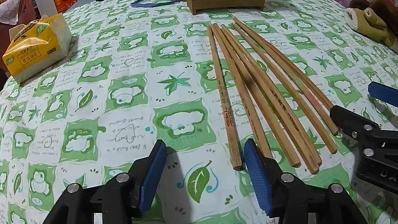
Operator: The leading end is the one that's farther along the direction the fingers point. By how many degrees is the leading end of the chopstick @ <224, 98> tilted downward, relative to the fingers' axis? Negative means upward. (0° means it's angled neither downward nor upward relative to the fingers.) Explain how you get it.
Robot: Ends: upper <208, 26>; lower <238, 170>
Axis, lower to upper (right, down, forward): [-0.07, -0.81, 0.59]
Fingers: [0.03, -0.33, 0.94]
Result: -35
